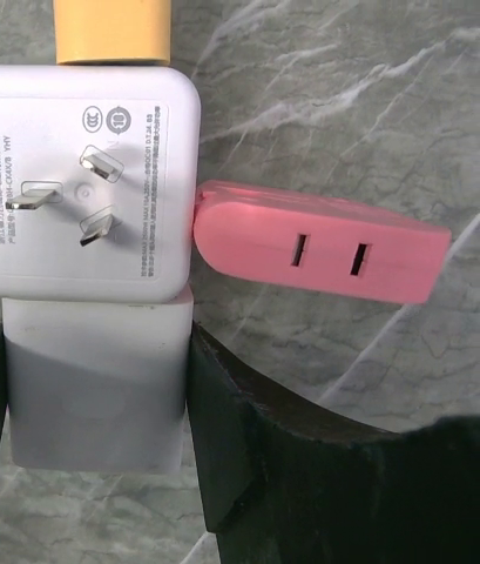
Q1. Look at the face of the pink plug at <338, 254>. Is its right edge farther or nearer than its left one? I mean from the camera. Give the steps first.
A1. Normal (right, down, forward): x=0.16, y=0.32, z=-0.93
Result: farther

